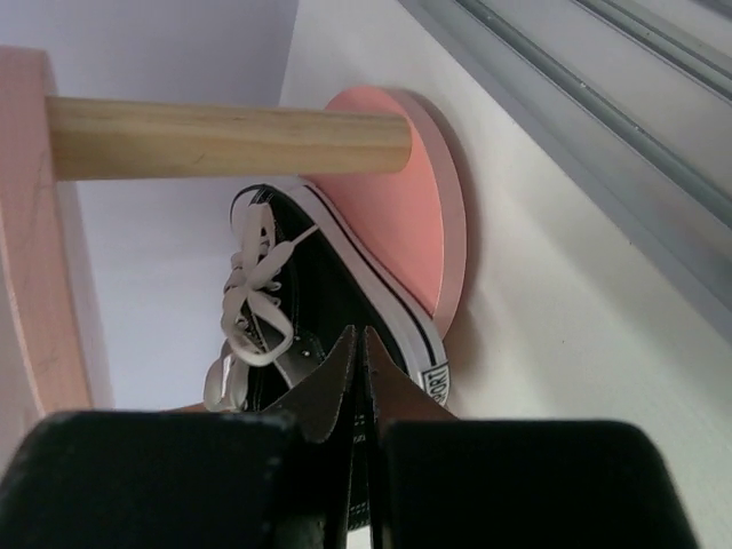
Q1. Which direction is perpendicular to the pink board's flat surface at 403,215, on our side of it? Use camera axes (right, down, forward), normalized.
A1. x=-0.84, y=0.15, z=-0.52

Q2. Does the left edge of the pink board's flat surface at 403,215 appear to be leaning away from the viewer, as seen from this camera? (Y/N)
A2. Y

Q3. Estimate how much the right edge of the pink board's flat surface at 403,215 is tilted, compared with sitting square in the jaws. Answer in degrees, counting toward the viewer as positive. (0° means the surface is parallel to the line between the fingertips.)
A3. 57

